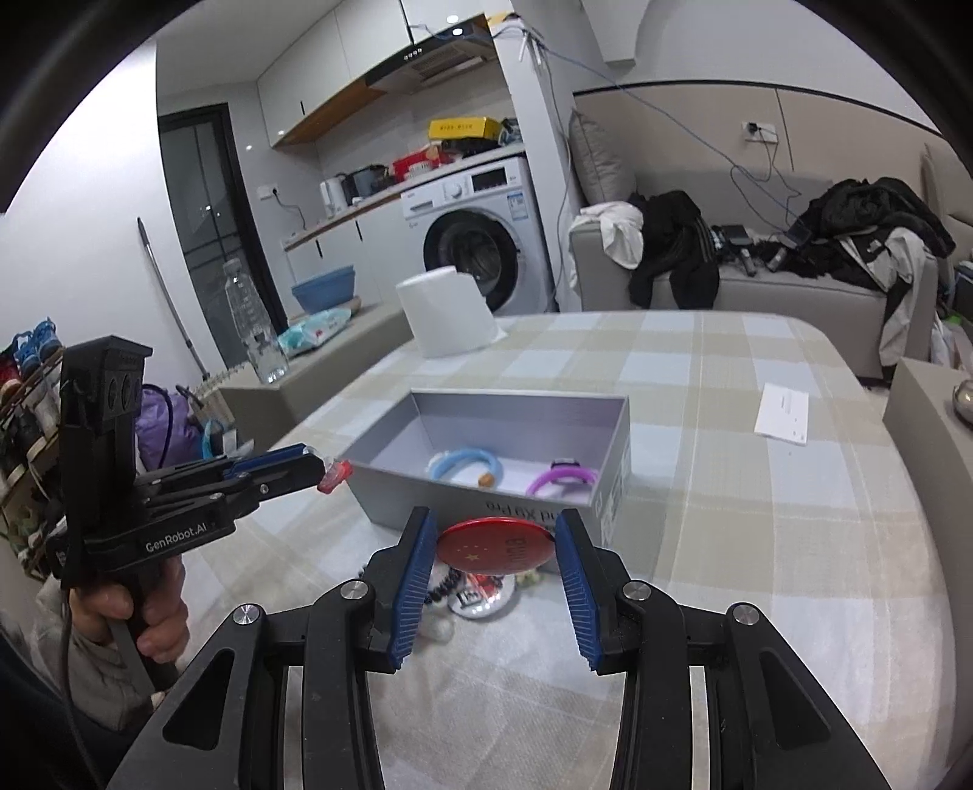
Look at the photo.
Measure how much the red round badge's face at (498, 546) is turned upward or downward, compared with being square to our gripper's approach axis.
Downward by 11 deg.
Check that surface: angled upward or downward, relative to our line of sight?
Downward.
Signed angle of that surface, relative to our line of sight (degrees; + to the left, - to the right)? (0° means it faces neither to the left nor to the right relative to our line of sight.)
1
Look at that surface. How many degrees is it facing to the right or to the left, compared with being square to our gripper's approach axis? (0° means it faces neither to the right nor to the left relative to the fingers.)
To the left by 1 deg.
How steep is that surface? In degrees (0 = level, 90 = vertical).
83 deg.
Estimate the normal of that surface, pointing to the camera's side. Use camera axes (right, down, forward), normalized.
(-0.05, 0.36, -0.93)
